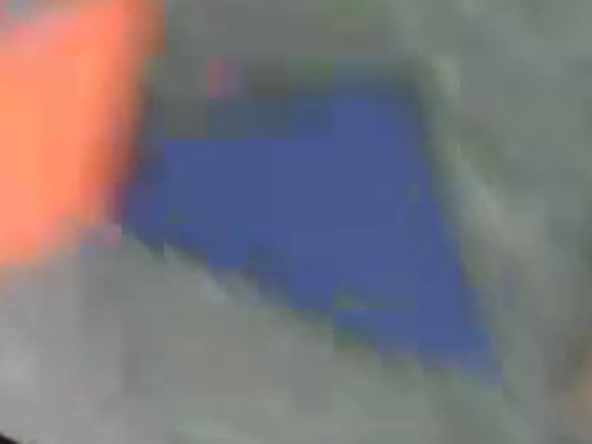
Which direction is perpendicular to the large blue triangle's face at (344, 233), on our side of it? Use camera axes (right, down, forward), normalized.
x=0.22, y=0.22, z=-0.95

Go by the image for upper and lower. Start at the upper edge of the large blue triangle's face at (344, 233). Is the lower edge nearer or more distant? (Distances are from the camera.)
more distant

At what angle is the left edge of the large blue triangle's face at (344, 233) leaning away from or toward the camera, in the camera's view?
15 degrees toward

